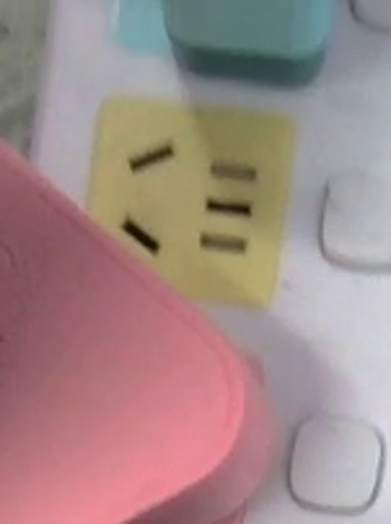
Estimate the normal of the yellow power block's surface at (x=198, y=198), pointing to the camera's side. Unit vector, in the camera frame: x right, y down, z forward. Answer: [-0.06, -0.32, -0.95]
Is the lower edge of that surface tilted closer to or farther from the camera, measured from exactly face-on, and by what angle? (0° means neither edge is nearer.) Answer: 21 degrees closer
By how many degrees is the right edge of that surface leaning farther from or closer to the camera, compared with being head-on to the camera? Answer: 4 degrees closer
